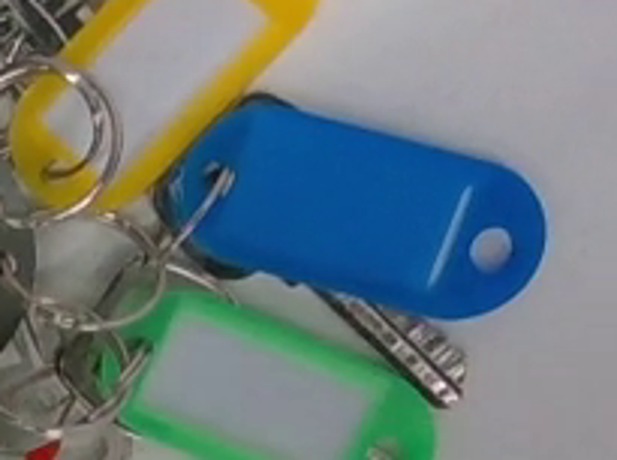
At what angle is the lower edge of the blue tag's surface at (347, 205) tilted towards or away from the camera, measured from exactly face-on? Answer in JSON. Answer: {"direction": "away", "degrees": 3}
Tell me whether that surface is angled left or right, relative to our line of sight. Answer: Right.
